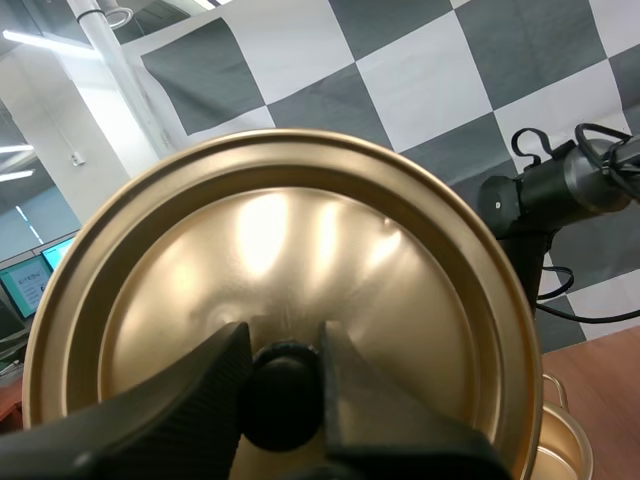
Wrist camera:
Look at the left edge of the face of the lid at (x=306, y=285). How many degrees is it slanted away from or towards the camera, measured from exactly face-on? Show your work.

Normal (right, down, forward): [-0.01, -0.15, -0.99]
Result: away by 2 deg

